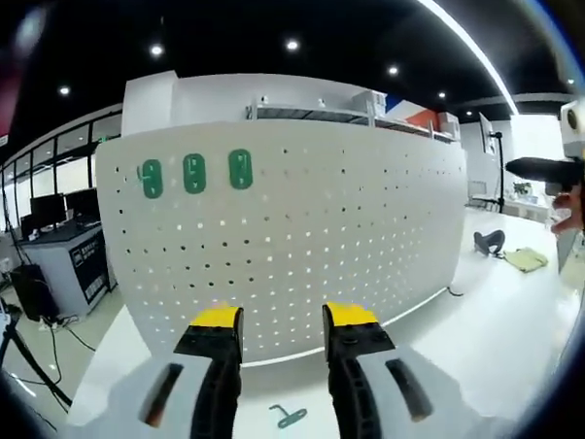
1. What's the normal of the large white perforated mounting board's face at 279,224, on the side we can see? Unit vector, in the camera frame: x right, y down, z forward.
x=0.30, y=0.20, z=-0.93
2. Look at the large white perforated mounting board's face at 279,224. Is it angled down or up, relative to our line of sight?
down
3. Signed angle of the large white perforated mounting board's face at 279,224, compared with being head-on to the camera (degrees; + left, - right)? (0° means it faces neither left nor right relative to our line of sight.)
-14
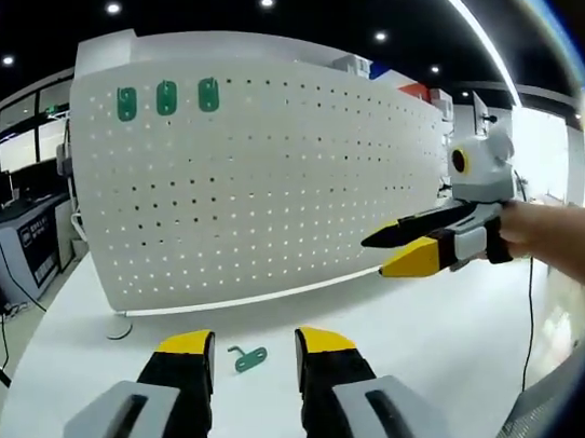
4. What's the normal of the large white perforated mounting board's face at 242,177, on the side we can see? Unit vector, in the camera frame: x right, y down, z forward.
x=0.41, y=0.31, z=-0.86
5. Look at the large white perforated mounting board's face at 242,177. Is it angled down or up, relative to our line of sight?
down
